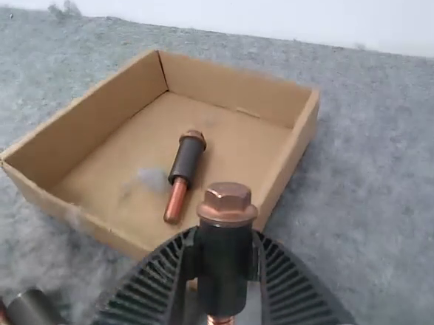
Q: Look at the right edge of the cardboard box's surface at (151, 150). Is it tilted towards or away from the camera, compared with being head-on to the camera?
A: towards
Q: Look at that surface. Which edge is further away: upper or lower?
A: the upper edge
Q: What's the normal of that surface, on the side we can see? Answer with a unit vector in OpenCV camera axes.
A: (-0.08, -0.65, -0.75)
